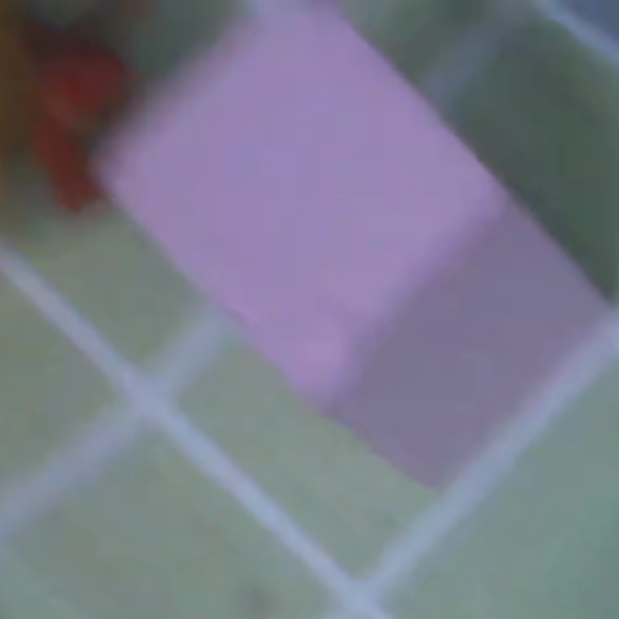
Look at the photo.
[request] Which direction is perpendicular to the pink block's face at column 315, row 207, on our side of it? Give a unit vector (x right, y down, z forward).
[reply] x=-0.42, y=-0.28, z=-0.86
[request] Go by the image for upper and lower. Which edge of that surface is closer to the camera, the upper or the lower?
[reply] the lower edge
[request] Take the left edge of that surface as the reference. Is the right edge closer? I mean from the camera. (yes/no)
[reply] yes
